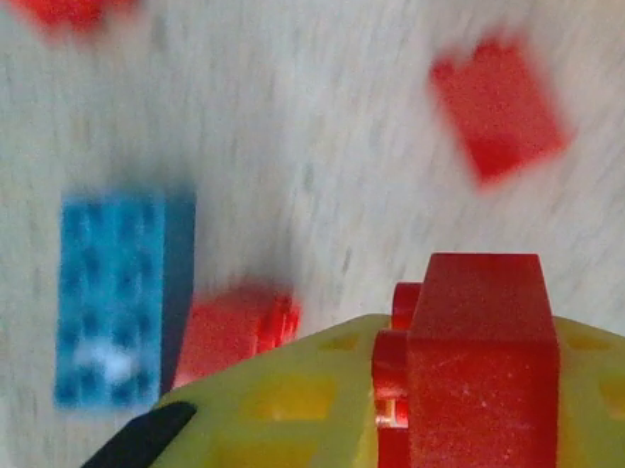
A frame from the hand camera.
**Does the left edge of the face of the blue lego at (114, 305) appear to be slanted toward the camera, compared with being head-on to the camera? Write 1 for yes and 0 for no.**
0

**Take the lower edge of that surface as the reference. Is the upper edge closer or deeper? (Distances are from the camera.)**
Closer.

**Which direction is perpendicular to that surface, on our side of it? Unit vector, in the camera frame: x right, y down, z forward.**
[-0.21, 0.09, -0.97]

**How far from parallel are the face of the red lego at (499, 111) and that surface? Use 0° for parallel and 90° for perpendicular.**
3 degrees.

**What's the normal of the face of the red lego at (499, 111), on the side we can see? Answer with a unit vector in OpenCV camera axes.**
[-0.26, 0.10, -0.96]

